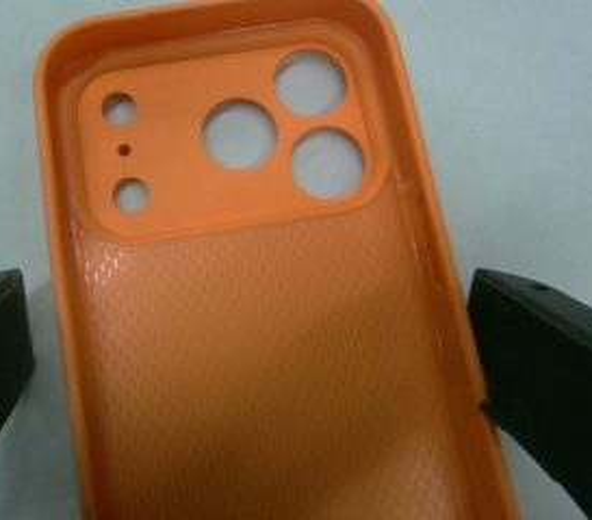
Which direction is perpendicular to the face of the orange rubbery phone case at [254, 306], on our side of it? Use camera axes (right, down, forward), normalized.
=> [0.21, -0.20, -0.96]
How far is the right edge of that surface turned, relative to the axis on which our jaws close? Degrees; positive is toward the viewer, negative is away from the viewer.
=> -1
